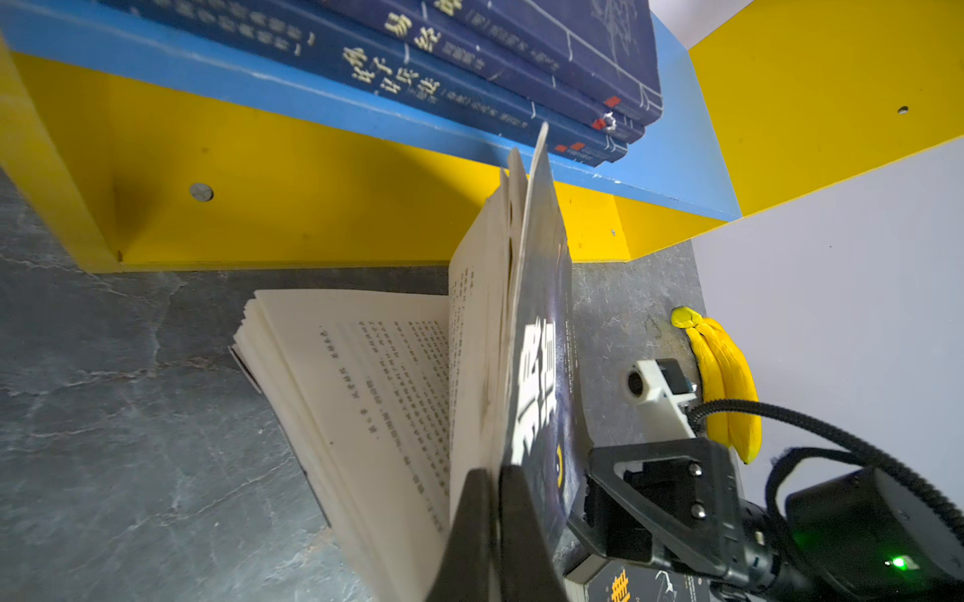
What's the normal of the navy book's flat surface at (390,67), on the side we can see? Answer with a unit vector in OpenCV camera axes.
x=0.13, y=0.99, z=-0.03
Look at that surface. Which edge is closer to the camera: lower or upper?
The upper edge.
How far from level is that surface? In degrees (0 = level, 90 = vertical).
82 deg.
